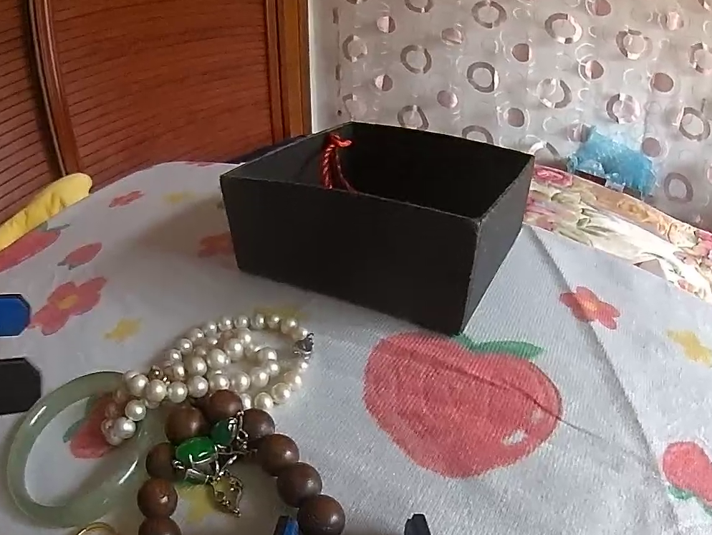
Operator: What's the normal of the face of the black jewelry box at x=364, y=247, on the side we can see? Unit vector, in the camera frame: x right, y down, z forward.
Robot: x=-0.49, y=0.46, z=-0.75
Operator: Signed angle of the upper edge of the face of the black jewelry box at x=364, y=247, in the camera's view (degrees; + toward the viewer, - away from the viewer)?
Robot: 28
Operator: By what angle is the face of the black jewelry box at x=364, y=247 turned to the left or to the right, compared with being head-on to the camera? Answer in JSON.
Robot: {"direction": "left", "degrees": 31}
